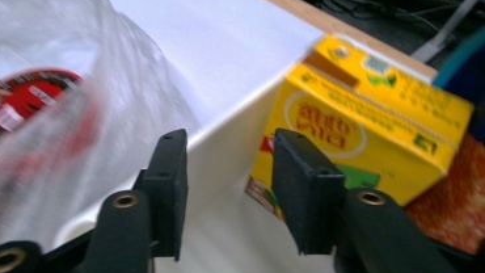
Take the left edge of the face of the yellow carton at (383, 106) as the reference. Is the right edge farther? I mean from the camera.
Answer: yes
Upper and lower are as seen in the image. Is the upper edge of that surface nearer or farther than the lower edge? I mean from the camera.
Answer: farther
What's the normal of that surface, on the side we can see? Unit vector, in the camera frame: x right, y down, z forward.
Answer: [0.09, -0.54, -0.84]
